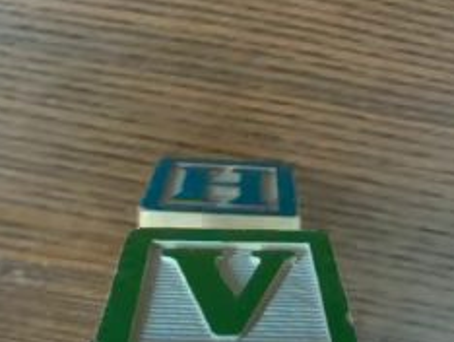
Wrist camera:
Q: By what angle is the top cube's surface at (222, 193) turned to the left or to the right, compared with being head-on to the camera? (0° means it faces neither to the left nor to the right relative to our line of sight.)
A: Left by 4 deg.
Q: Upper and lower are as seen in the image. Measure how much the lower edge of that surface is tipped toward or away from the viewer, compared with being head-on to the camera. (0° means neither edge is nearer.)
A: Toward by 68 deg.
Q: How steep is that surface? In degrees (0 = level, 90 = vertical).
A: 90 deg.
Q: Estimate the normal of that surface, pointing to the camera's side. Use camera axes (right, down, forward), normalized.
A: x=-0.03, y=-0.94, z=-0.35
